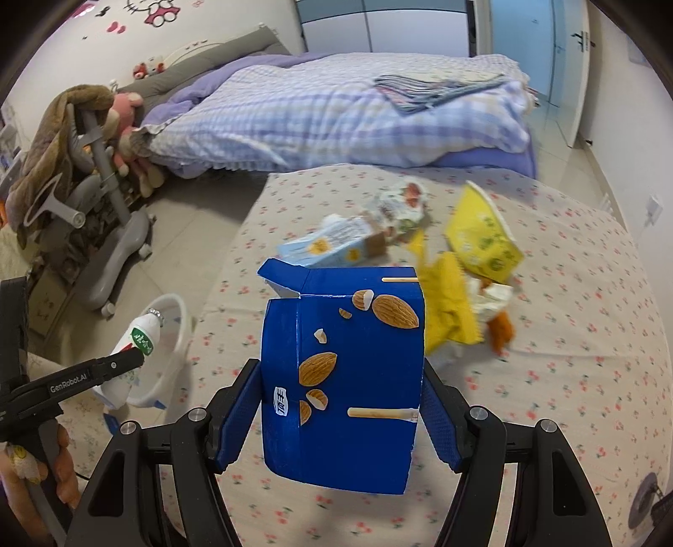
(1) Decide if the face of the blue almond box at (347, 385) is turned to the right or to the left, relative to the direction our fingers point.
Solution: Left.
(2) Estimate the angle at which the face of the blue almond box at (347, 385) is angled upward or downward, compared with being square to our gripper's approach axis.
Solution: Up by 19 degrees.
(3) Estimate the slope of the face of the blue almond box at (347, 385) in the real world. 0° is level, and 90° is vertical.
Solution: 28 degrees.
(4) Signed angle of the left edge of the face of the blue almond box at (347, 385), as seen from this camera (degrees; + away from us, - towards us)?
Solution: 10
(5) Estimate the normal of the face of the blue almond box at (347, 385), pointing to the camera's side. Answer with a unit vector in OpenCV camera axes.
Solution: x=-0.21, y=-0.15, z=-0.97
